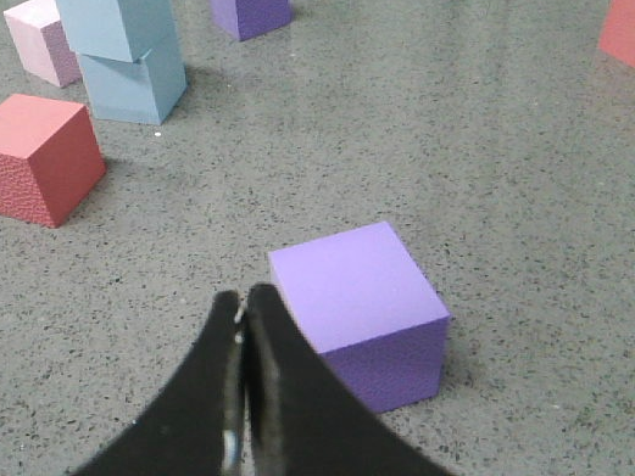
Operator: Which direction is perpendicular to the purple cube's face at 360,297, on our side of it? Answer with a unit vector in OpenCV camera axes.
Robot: (-0.02, -0.69, -0.73)
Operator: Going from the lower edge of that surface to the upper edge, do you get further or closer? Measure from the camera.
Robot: further
